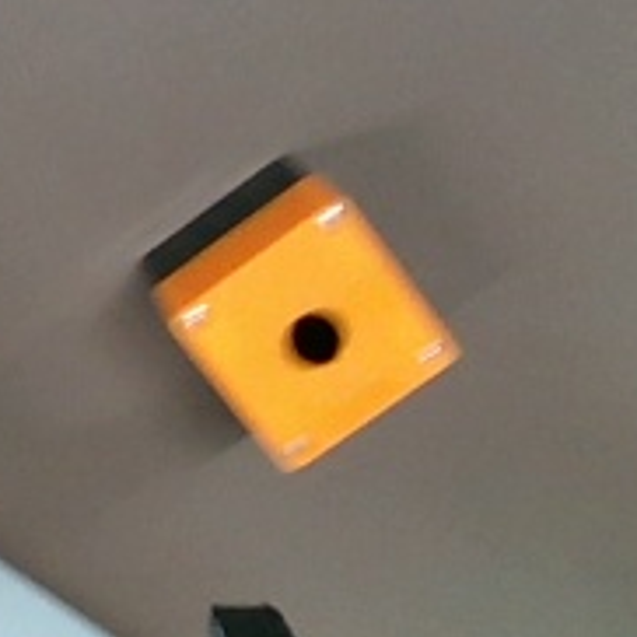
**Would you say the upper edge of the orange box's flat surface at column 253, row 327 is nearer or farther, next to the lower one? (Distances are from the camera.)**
Nearer

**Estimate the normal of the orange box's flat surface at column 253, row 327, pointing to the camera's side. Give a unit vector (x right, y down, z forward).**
x=0.30, y=0.36, z=-0.88

